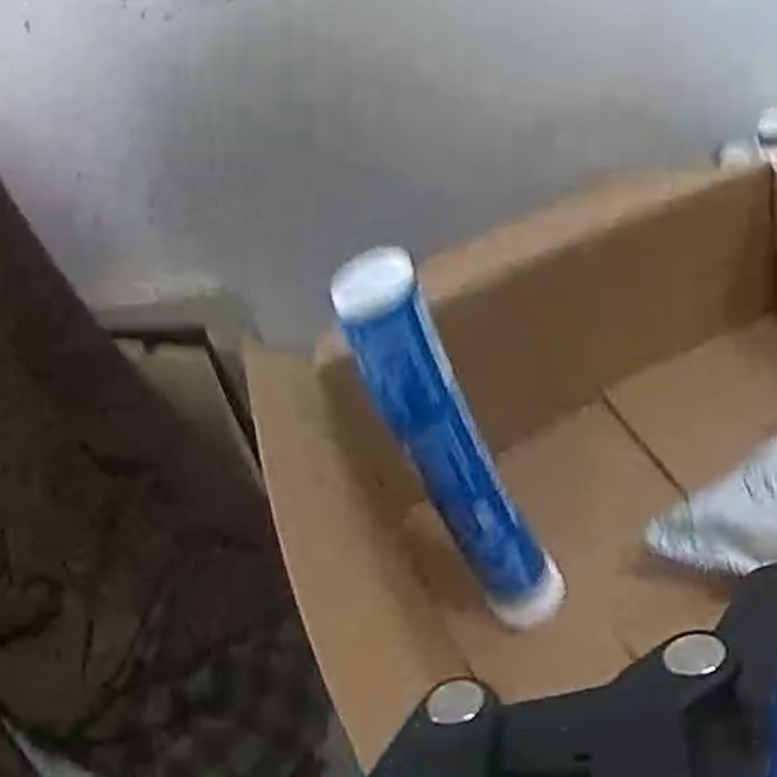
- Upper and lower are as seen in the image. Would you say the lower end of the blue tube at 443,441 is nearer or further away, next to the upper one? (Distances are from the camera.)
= Further away
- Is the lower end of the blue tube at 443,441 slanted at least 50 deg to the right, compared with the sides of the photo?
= No
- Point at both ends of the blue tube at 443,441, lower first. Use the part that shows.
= 548,617 and 358,255
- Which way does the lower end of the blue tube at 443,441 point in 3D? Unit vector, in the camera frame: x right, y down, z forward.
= (0.41, 0.75, 0.51)
